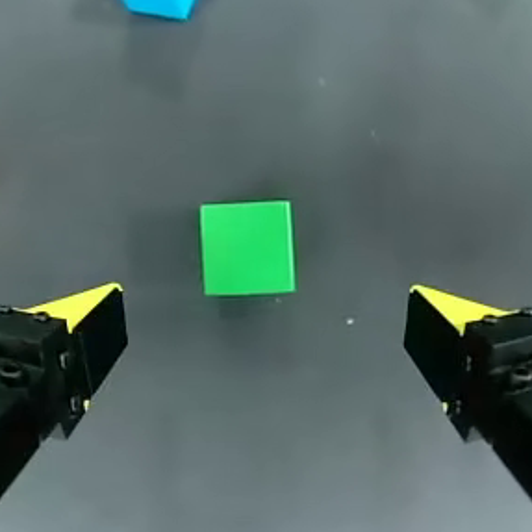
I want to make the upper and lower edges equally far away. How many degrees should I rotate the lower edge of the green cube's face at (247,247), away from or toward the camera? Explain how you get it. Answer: Normal (right, down, forward): (-0.03, 0.12, -0.99)
Result: turn it 4 degrees toward the camera
